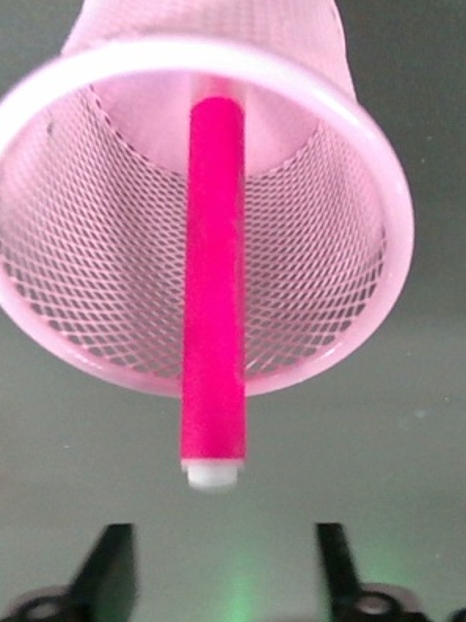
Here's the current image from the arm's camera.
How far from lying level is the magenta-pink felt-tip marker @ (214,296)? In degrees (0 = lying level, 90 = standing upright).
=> 55 degrees
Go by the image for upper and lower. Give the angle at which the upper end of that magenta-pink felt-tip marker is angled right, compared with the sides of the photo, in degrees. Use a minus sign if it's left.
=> 0
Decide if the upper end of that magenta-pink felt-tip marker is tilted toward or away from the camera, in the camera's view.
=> away
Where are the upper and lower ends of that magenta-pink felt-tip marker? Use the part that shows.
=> (215,96) and (213,487)
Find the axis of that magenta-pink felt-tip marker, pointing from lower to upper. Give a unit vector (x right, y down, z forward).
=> [0.00, -0.98, 0.19]
